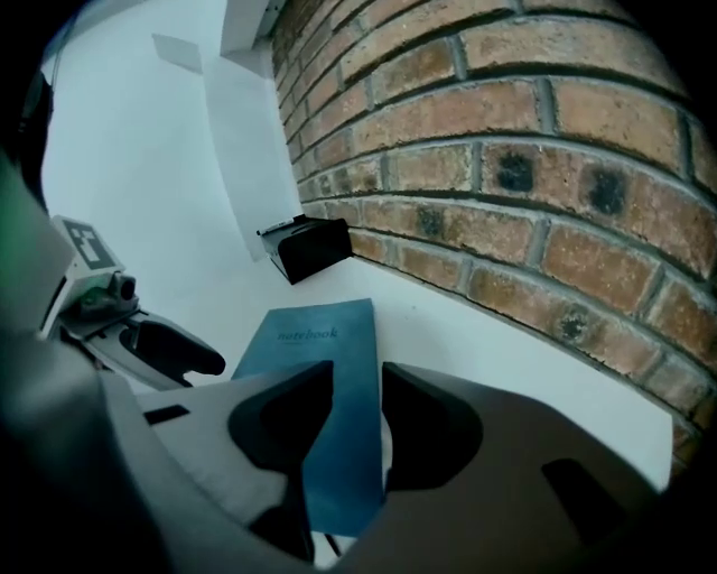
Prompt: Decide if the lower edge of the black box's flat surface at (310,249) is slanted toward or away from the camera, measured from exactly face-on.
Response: Away from the camera

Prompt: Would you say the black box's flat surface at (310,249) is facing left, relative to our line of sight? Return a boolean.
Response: False

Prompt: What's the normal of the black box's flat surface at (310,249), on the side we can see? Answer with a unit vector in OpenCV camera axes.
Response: [0.60, 0.33, -0.73]

